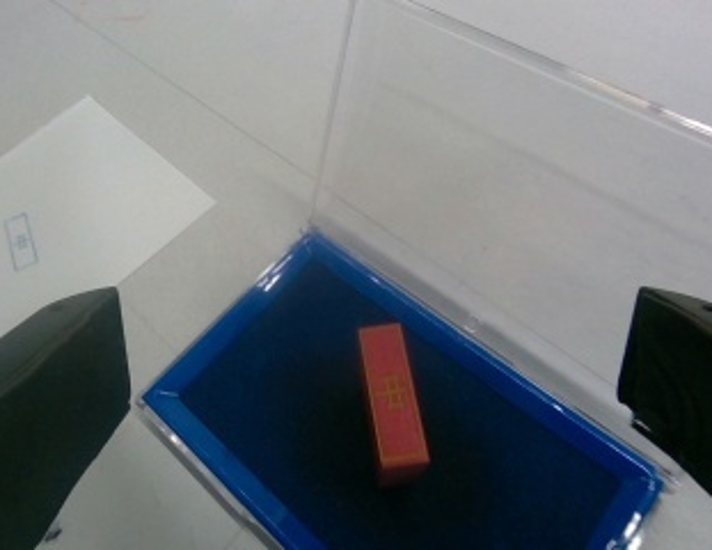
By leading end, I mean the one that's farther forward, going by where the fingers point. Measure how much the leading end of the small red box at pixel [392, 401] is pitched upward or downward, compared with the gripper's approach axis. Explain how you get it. Ends: upper [378, 325]; lower [406, 483]
Axis, lower to upper (right, down, forward): [-0.14, -0.88, 0.46]
Fingers: [-0.06, -0.31, 0.95]
Result: 44° up
